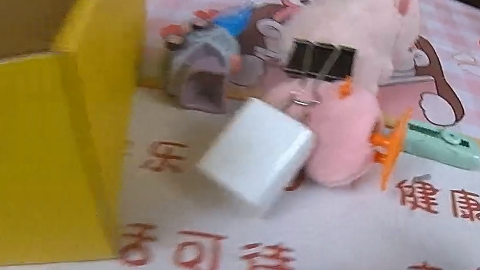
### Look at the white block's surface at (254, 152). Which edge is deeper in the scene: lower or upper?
Upper.

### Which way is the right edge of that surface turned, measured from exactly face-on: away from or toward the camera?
Toward.

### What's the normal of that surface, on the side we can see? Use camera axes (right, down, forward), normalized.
[-0.18, -0.46, -0.87]

